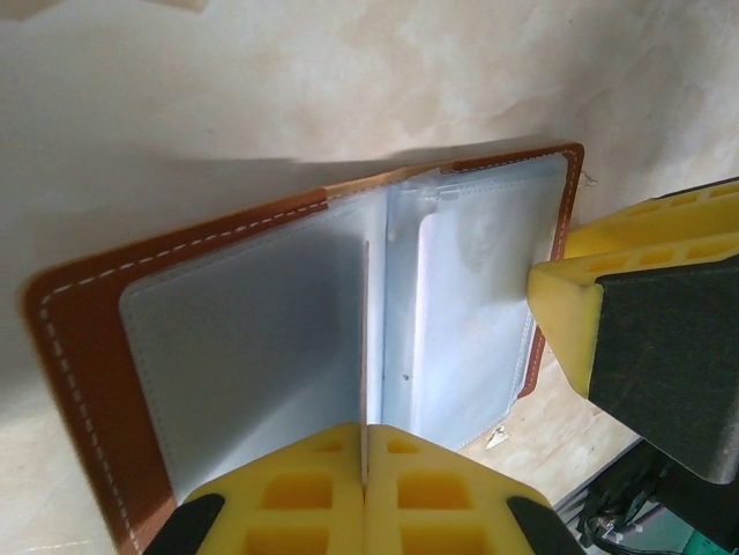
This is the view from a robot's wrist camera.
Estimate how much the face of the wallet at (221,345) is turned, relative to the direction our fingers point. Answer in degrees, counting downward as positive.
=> 0
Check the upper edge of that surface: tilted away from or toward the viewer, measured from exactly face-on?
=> toward
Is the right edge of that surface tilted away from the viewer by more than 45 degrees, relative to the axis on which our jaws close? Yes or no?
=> no
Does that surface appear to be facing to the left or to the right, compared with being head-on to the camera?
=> right
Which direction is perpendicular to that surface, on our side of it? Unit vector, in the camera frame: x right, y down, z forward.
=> (0.54, 0.37, -0.75)
